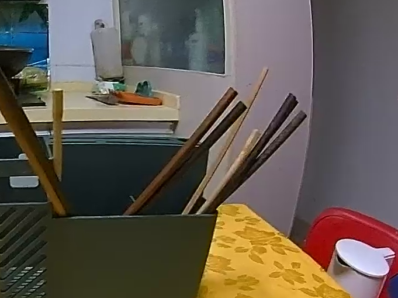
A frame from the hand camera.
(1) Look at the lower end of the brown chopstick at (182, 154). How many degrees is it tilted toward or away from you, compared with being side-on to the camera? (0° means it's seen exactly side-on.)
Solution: 8° away from me
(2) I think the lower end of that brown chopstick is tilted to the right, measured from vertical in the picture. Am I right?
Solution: nope
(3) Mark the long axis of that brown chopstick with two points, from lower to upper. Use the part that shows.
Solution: (127, 217) and (234, 89)
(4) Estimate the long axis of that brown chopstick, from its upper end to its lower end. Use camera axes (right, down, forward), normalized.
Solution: (-0.66, 0.74, 0.09)
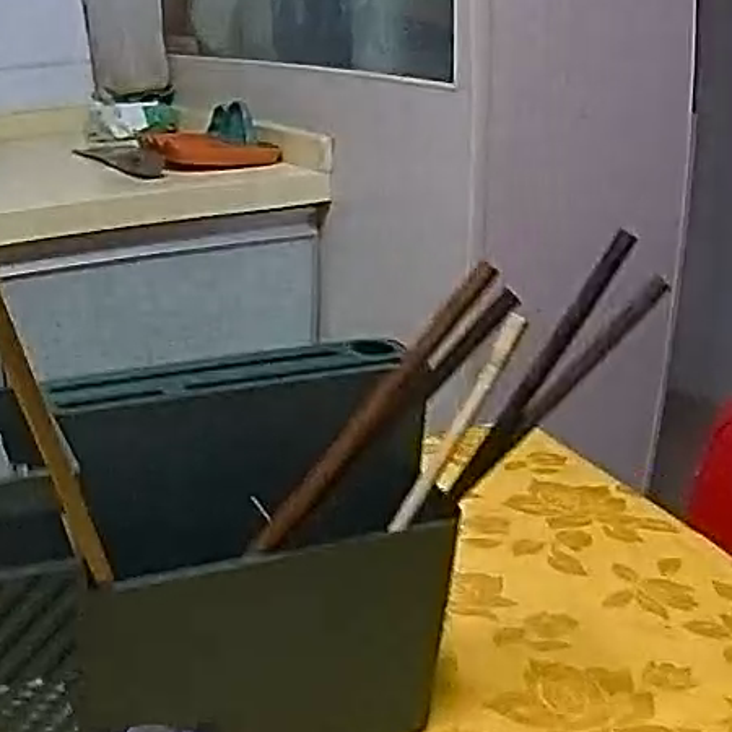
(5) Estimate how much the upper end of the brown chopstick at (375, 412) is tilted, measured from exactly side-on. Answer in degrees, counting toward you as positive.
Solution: 14
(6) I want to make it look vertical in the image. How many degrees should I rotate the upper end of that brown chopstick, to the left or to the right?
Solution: turn it 39° to the left
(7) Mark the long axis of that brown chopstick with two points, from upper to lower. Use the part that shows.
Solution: (490, 265) and (256, 558)
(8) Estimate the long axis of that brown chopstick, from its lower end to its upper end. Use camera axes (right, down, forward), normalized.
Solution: (0.60, -0.77, -0.21)
